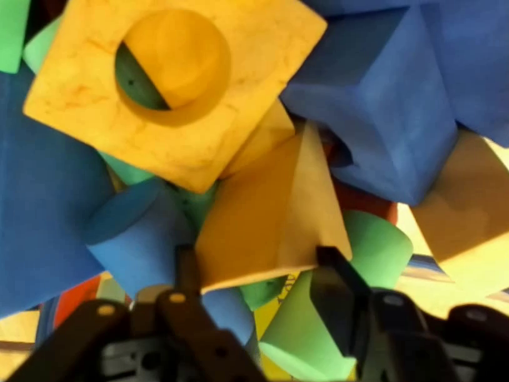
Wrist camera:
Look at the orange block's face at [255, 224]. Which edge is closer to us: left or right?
the right edge

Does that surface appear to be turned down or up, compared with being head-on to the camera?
up

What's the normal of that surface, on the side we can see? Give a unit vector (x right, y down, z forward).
x=-0.44, y=-0.70, z=-0.56

